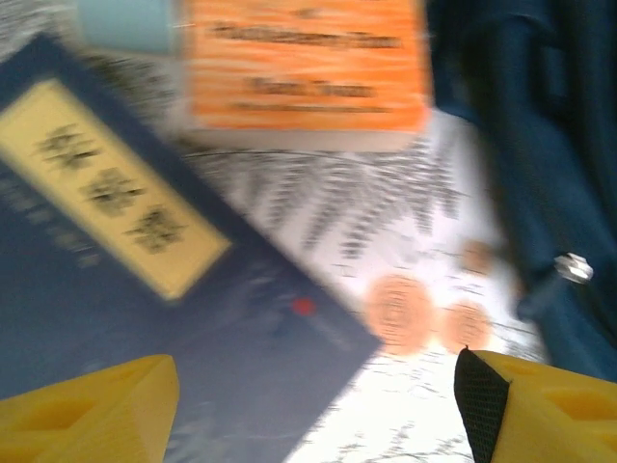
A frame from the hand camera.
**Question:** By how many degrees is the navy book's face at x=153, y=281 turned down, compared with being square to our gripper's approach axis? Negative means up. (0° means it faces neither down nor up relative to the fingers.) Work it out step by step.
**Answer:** Normal (right, down, forward): x=0.23, y=-0.08, z=-0.97
Fingers: x=0.01, y=-0.43, z=0.90
Result: -30

